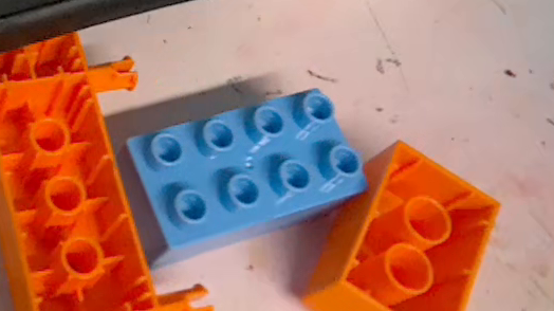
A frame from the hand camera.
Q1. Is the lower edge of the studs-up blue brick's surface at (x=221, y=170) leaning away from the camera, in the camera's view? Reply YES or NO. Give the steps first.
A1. Normal (right, down, forward): x=0.45, y=-0.43, z=-0.78
Result: NO

